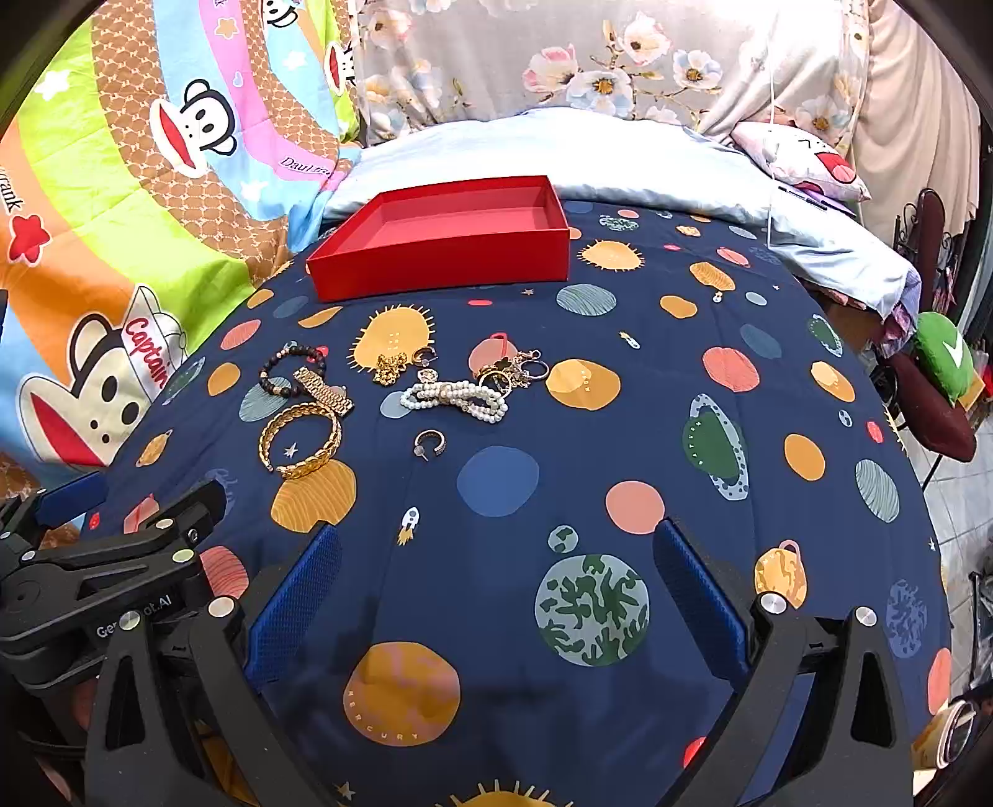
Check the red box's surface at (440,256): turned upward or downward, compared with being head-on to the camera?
down
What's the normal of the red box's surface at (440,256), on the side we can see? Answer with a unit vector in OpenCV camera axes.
x=-0.02, y=0.73, z=-0.68
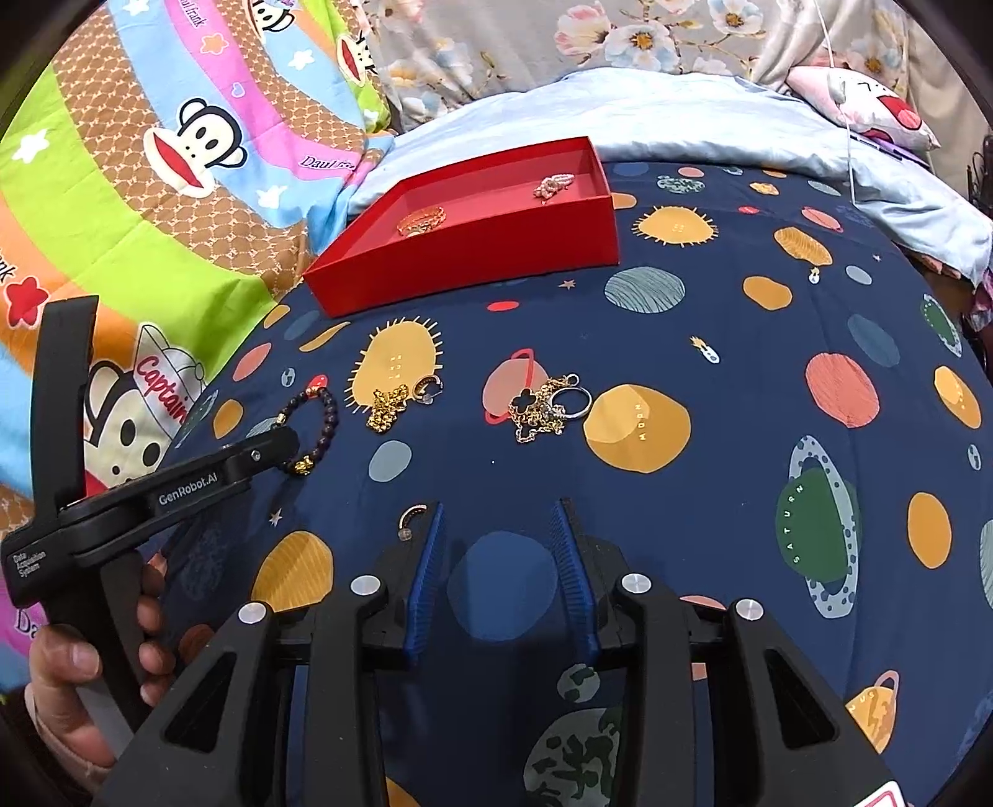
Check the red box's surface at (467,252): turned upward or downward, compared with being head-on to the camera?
down
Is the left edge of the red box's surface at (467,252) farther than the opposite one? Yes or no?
yes
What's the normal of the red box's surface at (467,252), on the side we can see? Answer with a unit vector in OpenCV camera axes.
x=-0.13, y=0.78, z=-0.61
